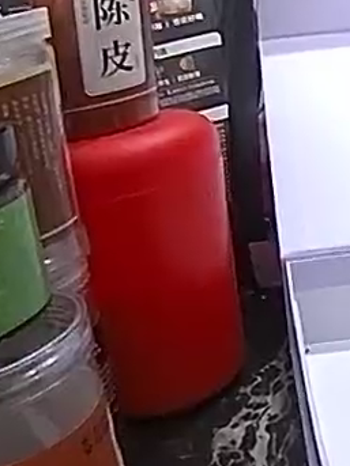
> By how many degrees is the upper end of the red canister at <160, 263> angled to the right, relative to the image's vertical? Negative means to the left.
-8
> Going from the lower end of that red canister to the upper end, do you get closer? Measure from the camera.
Yes
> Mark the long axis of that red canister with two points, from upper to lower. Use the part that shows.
<142, 115> and <184, 410>
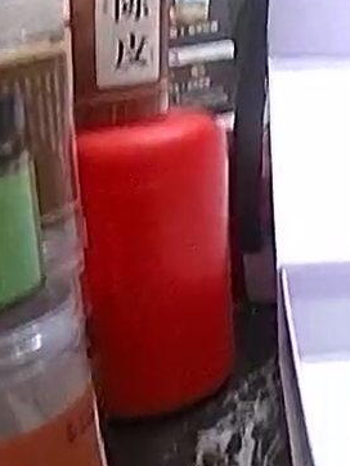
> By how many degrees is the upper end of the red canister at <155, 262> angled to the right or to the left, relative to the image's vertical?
1° to the left
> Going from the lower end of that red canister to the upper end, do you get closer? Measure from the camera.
Yes
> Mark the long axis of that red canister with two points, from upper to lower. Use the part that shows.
<157, 112> and <161, 414>
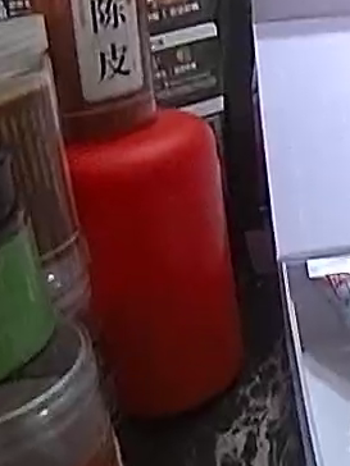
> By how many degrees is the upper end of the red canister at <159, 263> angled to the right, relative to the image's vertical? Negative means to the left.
-9
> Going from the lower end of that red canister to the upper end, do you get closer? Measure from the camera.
Yes
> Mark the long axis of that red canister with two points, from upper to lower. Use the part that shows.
<139, 114> and <185, 412>
